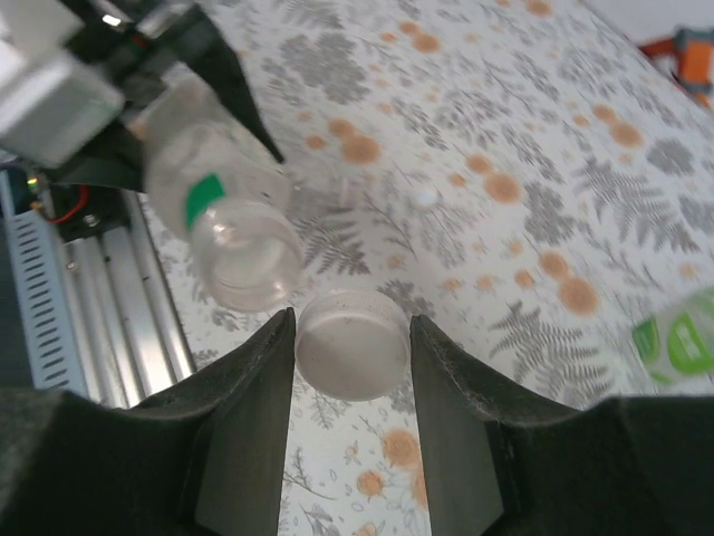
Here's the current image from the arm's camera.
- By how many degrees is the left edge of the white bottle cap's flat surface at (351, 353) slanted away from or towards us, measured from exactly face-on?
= 2° away.
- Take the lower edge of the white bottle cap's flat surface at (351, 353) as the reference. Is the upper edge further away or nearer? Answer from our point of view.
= Nearer.
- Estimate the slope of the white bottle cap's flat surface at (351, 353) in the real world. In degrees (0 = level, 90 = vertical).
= 58°.
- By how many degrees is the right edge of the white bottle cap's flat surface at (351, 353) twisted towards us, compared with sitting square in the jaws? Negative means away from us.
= 0
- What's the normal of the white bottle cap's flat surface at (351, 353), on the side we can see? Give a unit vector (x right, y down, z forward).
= x=-0.02, y=0.52, z=-0.86
